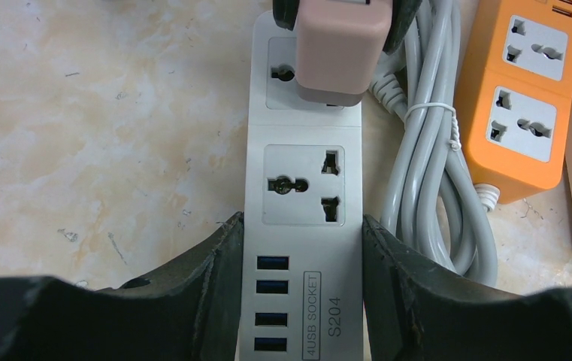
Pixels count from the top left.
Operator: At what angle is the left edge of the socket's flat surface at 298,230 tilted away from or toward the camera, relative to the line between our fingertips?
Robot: 1° toward
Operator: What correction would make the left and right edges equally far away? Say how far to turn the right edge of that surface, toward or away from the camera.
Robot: 0°
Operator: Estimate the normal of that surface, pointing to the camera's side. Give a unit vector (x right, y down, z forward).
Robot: (-0.04, -0.20, -0.98)
